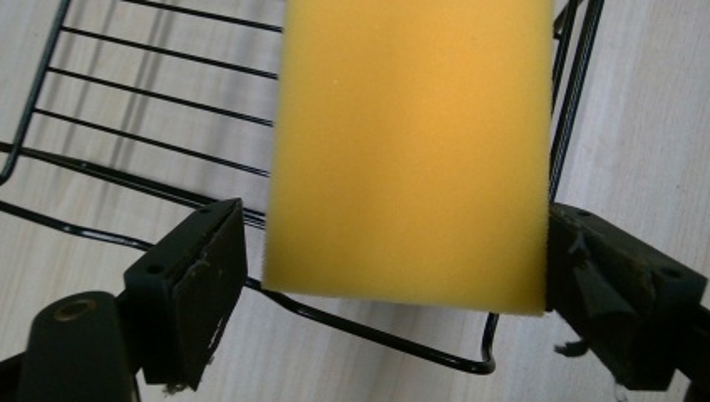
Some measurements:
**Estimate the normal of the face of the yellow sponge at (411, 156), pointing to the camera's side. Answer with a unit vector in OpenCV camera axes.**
x=-0.05, y=-0.06, z=-1.00

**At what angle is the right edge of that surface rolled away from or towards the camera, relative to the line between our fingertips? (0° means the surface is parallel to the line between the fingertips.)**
Towards the camera by 3 degrees

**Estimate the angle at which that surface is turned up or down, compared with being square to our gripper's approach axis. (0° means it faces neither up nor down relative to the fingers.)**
Up by 21 degrees

